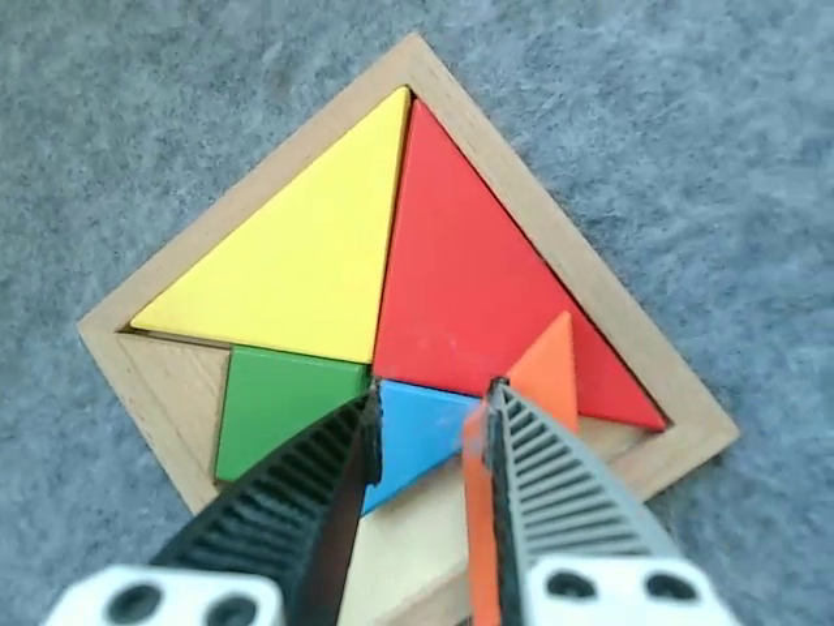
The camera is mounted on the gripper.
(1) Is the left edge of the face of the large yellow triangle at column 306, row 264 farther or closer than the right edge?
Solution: Farther.
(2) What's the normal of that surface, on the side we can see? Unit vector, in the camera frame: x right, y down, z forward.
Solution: [-0.21, 0.01, -0.98]
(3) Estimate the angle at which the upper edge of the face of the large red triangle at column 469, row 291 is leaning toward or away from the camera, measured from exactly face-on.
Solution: Away by 2°.
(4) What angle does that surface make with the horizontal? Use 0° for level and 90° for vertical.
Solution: 1°.
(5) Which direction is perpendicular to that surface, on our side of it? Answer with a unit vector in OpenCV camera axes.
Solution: [-0.21, 0.00, -0.98]
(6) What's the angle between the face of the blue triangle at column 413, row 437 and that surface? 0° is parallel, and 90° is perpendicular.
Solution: 2°.
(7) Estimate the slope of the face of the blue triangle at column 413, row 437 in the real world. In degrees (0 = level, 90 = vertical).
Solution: 2°.
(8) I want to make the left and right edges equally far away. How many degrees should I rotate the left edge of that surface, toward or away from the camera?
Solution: Turn it toward the camera by 11°.
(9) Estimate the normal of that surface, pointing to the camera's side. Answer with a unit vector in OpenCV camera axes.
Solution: [-0.18, 0.02, -0.98]
